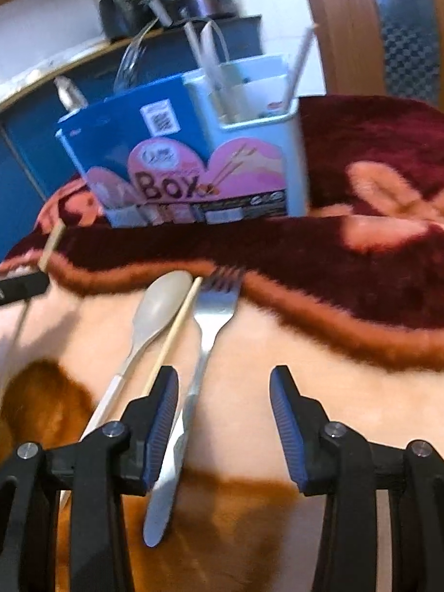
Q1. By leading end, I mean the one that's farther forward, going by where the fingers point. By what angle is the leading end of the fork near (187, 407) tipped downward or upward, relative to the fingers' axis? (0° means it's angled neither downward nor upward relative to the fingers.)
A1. up by 41 degrees

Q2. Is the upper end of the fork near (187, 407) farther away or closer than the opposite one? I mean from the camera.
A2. farther away

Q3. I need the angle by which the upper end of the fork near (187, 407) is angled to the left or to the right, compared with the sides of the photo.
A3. right by 15 degrees

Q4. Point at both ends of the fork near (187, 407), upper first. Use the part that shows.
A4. (227, 265) and (149, 546)

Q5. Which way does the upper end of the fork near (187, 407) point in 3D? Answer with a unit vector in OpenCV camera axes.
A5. [0.22, -0.80, 0.55]

